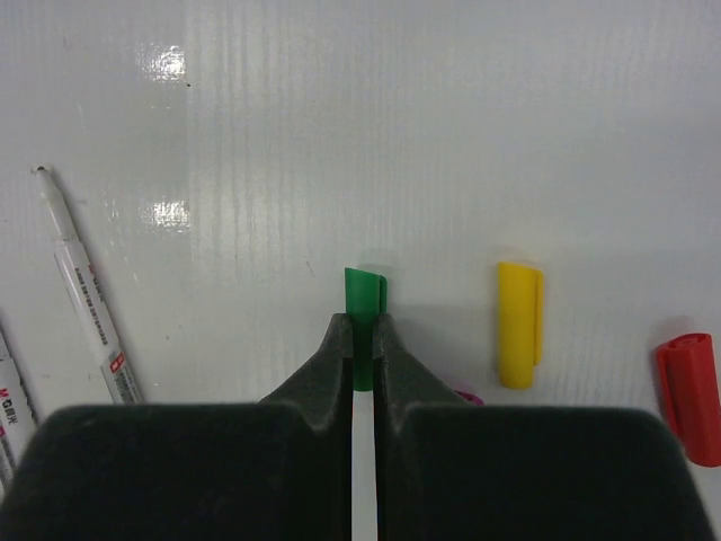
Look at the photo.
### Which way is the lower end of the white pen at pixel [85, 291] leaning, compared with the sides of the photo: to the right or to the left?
Right

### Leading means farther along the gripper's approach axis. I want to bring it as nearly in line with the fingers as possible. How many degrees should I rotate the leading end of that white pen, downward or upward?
Turn it 42° down

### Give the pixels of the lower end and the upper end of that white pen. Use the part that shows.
[128, 407] and [38, 167]

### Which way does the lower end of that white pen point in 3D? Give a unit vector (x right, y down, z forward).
x=0.32, y=0.95, z=0.04

